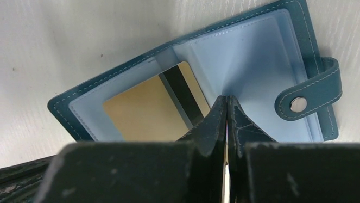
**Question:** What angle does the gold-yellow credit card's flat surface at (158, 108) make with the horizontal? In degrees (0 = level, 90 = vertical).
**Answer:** 24°

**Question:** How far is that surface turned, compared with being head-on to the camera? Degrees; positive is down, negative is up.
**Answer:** 22

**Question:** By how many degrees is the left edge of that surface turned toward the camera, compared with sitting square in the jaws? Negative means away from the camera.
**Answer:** 16

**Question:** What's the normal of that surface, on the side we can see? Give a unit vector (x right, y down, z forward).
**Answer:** x=0.08, y=0.34, z=-0.94

